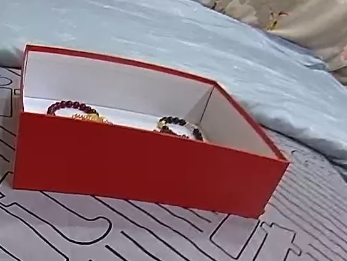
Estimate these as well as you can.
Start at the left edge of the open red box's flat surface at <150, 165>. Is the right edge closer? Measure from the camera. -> No.
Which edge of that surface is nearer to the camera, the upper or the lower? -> The upper edge.
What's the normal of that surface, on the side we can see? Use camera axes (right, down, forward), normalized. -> [0.26, 0.51, -0.82]
